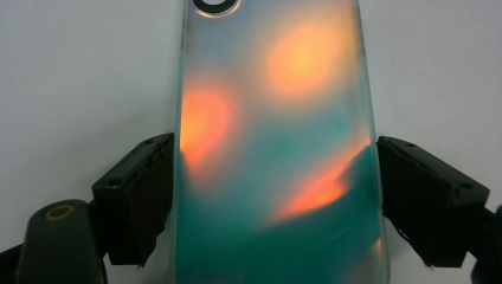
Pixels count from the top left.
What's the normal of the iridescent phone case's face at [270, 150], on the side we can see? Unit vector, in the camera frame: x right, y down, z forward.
(-0.02, -0.22, -0.98)

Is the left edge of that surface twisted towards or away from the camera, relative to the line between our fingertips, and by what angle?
1° away

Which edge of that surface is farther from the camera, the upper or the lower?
Upper

